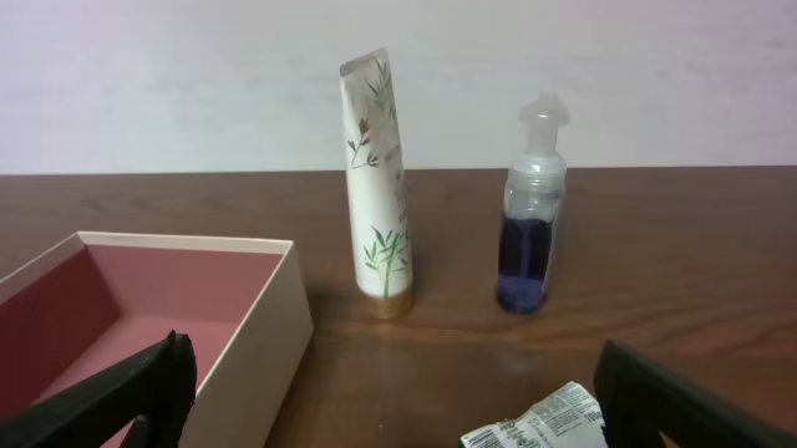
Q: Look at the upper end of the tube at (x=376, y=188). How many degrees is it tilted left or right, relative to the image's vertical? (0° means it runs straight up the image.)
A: Left by 5 degrees.
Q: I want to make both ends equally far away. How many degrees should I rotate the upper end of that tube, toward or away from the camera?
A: Turn it away from the camera by 24 degrees.
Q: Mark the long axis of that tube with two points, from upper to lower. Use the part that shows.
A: (x=364, y=50) and (x=387, y=318)
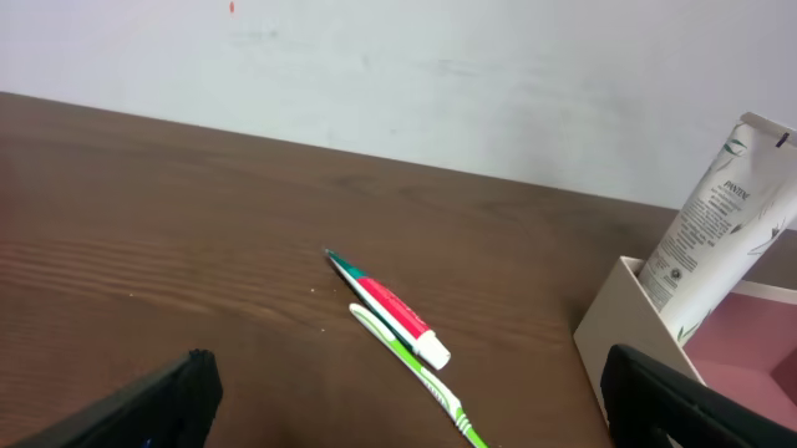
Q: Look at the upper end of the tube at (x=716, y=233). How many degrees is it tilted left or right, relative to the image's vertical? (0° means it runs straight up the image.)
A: Right by 28 degrees.
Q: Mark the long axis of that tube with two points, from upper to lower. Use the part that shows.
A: (x=779, y=117) and (x=661, y=335)
